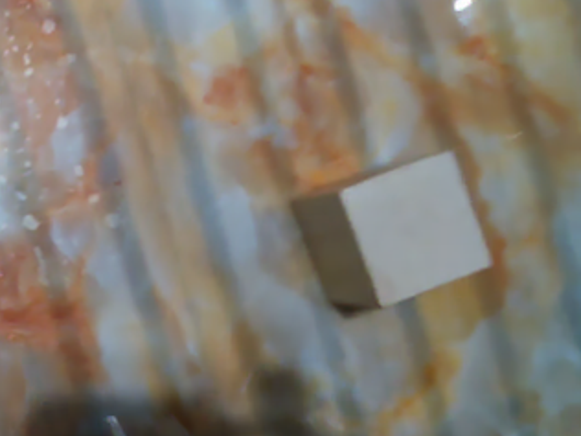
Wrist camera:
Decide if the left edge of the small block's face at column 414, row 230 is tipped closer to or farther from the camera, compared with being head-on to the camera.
Closer.
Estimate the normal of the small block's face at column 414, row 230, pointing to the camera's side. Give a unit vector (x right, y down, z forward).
x=0.37, y=-0.03, z=-0.93
